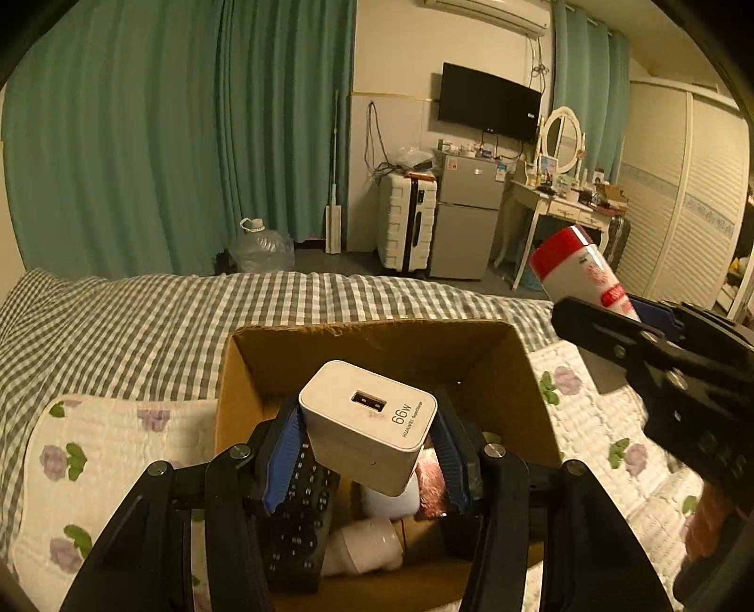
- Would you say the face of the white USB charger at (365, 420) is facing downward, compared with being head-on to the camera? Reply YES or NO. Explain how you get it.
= Normal (right, down, forward): (0.04, -0.80, -0.59)
Result: NO
